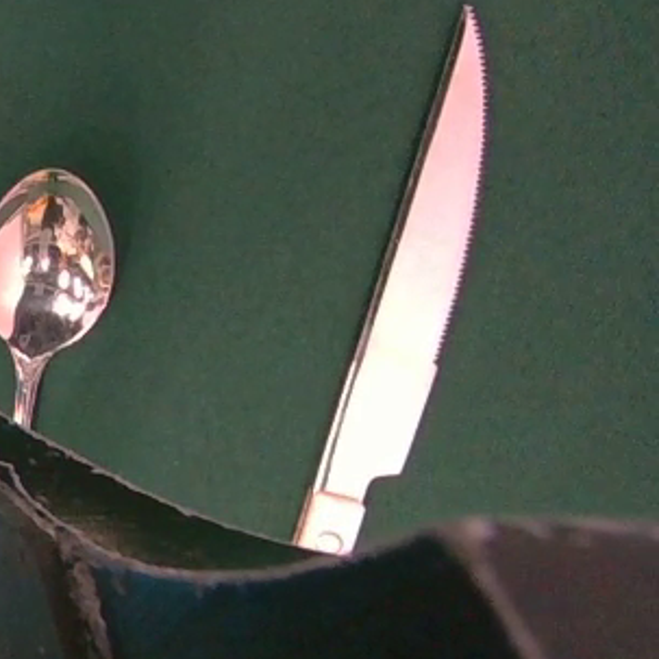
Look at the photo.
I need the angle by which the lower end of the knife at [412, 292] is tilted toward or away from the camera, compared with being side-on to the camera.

away by 8°

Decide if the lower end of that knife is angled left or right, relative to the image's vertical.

left

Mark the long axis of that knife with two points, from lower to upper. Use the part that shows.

[334, 557] and [494, 9]

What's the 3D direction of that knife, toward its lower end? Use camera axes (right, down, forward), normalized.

x=-0.24, y=0.95, z=0.17

